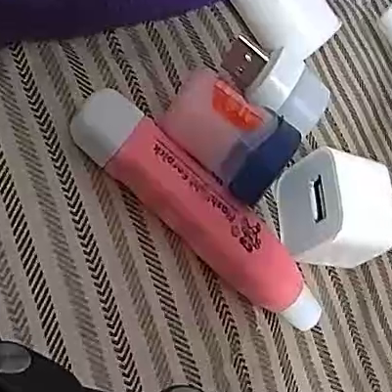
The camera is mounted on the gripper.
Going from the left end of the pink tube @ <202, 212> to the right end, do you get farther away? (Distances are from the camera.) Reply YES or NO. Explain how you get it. Ends: right <314, 323>; left <81, 105>
Axis, left to right (right, down, forward): (0.74, 0.64, 0.21)
Result: YES
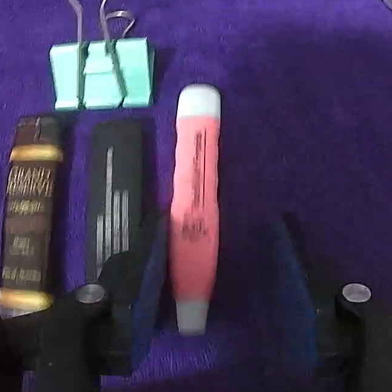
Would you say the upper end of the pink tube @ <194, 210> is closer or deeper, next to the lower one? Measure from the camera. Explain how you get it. Ends: upper <199, 84>; lower <191, 335>
Axis, lower to upper (right, down, forward): (0.03, -0.96, 0.27)
Result: deeper
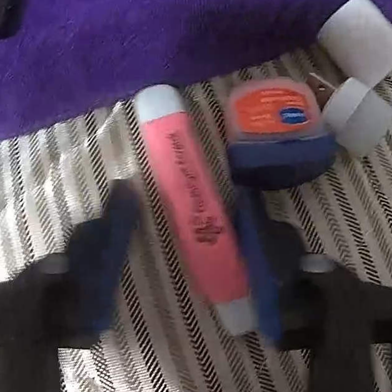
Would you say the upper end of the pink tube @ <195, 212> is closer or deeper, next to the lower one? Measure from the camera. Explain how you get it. Ends: upper <148, 88>; lower <244, 334>
Axis, lower to upper (right, down, forward): (-0.36, -0.92, 0.19)
Result: deeper
